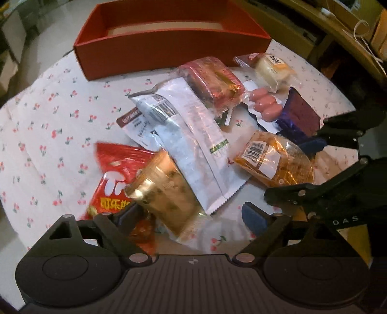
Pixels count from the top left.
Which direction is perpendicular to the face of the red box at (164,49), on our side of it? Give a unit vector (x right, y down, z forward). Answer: [0.22, 0.91, -0.35]
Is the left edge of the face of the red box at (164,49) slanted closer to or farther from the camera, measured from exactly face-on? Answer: Closer
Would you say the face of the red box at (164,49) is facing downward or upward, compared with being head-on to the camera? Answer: Down
